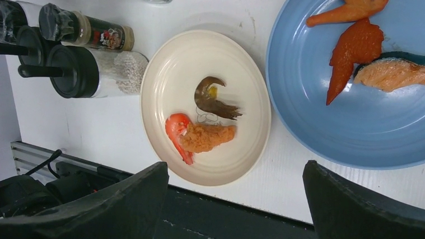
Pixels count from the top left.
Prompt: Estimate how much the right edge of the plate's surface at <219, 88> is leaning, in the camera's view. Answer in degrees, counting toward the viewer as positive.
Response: 30

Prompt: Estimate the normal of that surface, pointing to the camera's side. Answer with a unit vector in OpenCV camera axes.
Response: x=-0.52, y=0.15, z=-0.84

